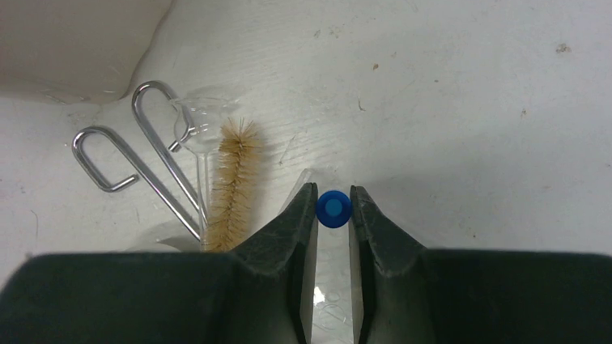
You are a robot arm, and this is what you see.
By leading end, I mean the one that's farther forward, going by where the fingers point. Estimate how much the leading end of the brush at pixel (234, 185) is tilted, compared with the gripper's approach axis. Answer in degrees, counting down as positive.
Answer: -40
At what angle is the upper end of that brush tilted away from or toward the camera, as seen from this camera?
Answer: 8° toward the camera.
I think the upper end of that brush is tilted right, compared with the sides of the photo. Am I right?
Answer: Yes.
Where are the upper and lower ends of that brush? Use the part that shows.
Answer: (245, 120) and (223, 252)
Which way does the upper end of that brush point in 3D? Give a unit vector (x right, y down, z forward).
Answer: [0.16, -0.98, -0.07]
